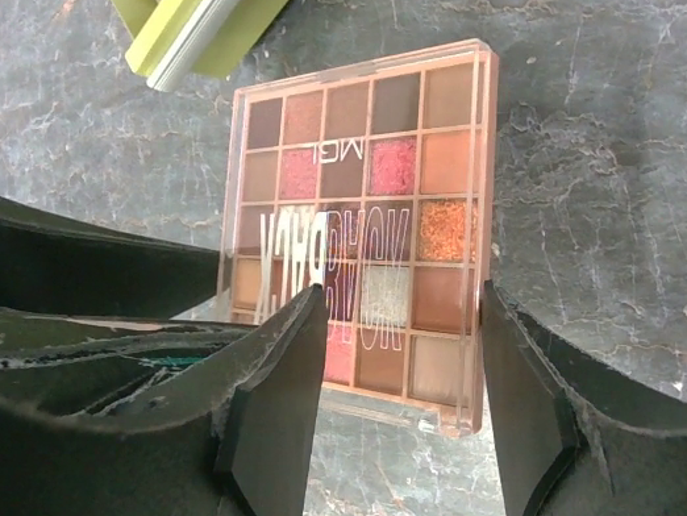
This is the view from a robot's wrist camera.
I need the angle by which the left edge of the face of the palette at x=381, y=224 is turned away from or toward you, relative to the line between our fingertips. away by 34 degrees
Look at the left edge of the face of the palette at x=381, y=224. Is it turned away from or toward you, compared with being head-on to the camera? away
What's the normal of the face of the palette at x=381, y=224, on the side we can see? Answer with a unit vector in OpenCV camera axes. [-0.64, -0.05, -0.76]
